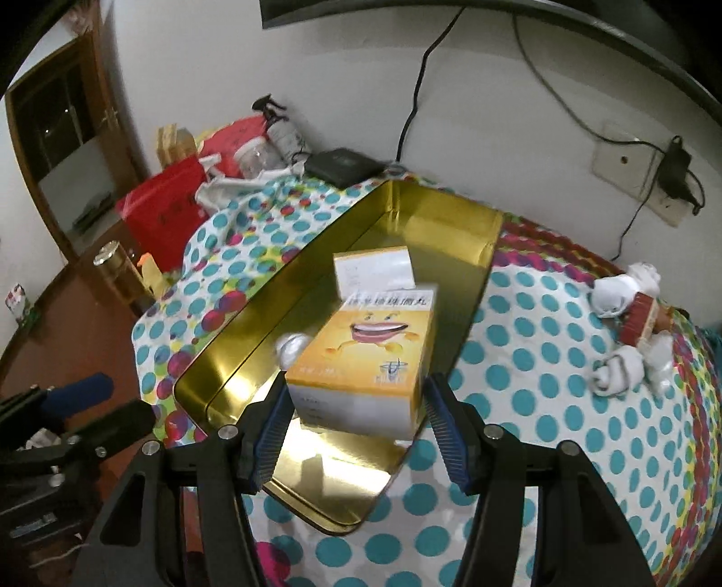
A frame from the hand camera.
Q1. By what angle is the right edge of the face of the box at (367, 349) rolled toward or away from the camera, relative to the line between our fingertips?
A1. toward by 6°

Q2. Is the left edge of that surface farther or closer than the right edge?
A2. farther

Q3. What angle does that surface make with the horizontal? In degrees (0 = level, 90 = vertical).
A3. 22°

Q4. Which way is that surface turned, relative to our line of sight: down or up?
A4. up

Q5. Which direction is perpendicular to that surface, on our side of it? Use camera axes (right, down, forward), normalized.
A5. x=-0.11, y=-0.89, z=-0.45

